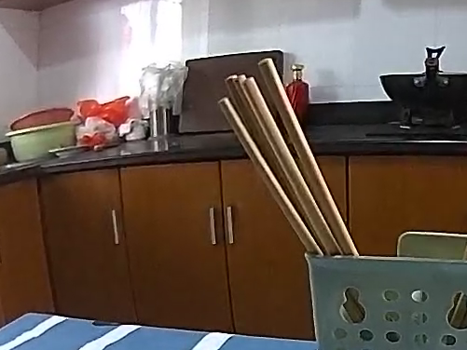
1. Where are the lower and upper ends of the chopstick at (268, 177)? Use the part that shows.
(318, 256) and (222, 98)
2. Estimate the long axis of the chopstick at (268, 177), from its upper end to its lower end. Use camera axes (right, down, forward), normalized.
x=0.54, y=0.82, z=0.20
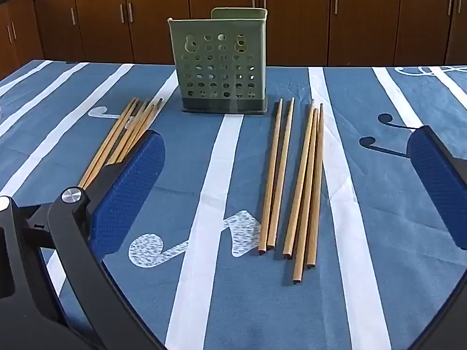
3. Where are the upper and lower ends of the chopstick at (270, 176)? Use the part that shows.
(280, 98) and (261, 254)
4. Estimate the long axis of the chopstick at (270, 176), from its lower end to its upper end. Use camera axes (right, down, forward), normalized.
x=0.19, y=-0.69, z=0.69
